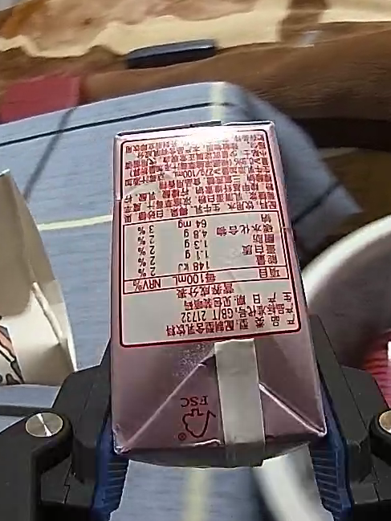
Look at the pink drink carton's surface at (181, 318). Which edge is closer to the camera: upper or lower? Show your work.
Normal (right, down, forward): x=-0.11, y=-0.38, z=-0.92
Result: lower
